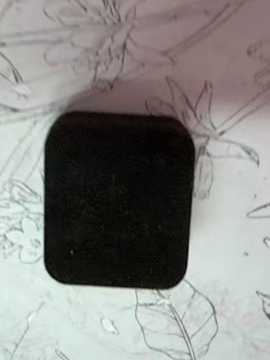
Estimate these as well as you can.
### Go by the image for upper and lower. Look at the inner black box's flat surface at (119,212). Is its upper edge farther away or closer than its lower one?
closer

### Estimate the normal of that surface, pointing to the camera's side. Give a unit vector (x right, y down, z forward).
x=0.02, y=0.37, z=-0.93

